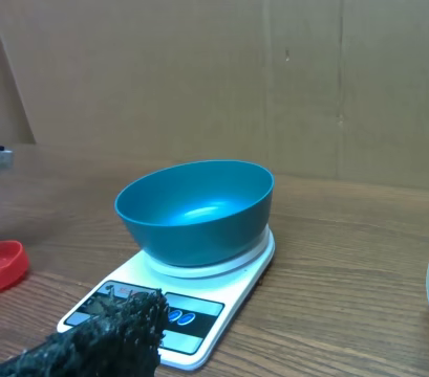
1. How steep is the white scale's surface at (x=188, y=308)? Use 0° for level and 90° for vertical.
7 deg
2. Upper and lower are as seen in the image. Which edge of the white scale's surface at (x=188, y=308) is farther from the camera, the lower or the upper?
upper
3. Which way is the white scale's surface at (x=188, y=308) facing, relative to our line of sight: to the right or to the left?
left
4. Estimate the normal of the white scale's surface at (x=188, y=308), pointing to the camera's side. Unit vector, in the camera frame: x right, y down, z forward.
(-0.19, -0.86, -0.48)
